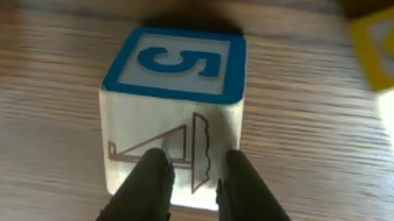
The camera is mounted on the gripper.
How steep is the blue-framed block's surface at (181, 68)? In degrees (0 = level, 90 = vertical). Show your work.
Normal (right, down, forward): [0.04, -0.76, -0.65]
Up: [-0.14, 0.60, -0.79]
Result: 87°
